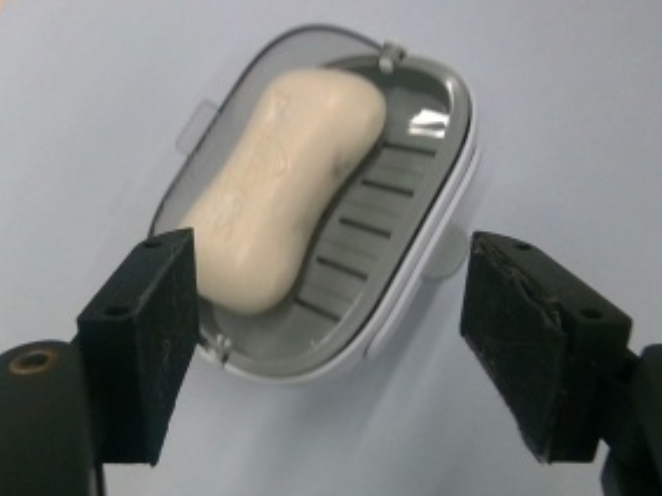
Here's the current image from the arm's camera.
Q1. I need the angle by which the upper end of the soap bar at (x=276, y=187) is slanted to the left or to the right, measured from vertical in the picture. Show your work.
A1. Ends: upper (x=348, y=68); lower (x=209, y=299)
Result: 31° right.

